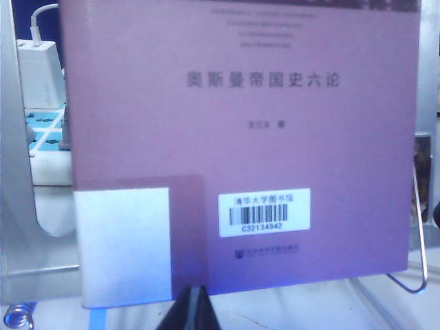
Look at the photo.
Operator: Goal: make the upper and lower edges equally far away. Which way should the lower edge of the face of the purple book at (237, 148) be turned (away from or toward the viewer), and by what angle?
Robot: Turn it 6 degrees toward the viewer
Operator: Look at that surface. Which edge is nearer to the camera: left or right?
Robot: Left
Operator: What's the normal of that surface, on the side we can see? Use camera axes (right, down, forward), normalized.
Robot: x=0.18, y=0.16, z=-0.97
